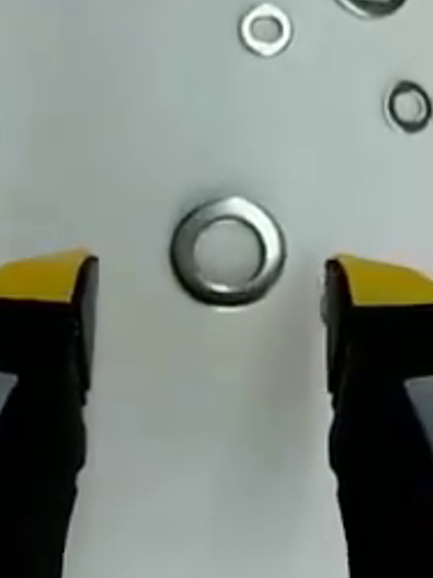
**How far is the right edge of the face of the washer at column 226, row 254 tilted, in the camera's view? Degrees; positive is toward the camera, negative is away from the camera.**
-3

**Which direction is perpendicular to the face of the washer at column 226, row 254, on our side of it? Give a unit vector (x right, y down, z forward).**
(0.03, 0.10, -0.99)

